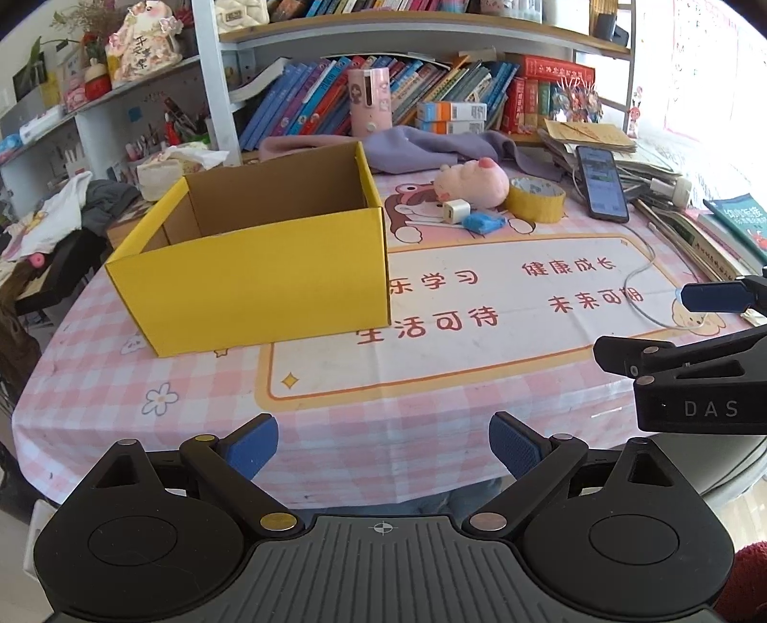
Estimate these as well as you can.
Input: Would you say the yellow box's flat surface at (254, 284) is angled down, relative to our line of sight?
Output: Yes
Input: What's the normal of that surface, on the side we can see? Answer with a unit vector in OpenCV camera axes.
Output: [0.14, 0.66, -0.74]
